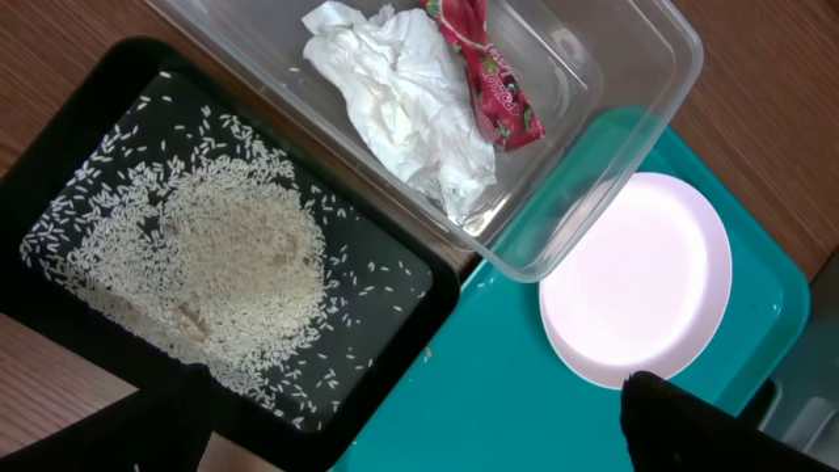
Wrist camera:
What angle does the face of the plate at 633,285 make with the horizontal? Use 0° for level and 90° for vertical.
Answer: 2°
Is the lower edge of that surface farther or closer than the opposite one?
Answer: farther
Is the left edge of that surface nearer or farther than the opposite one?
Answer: nearer
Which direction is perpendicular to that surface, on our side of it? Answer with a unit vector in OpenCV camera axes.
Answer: (0.18, 0.11, -0.98)
